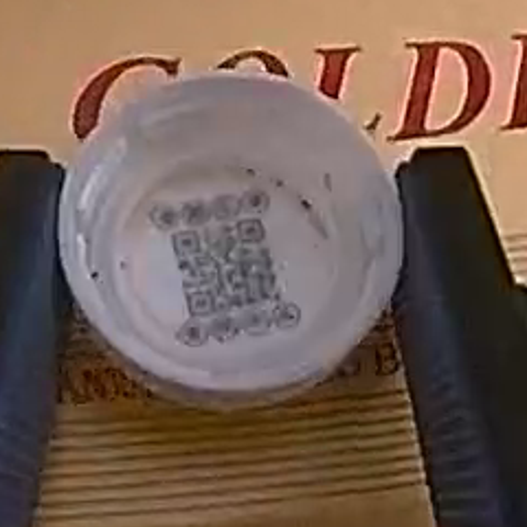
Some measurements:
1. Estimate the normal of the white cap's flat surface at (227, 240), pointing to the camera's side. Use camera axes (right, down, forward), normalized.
x=0.12, y=-0.04, z=-0.99
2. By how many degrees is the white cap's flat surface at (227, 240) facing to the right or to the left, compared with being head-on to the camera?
5 deg right.
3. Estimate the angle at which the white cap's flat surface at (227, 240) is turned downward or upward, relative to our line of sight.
3 deg up.
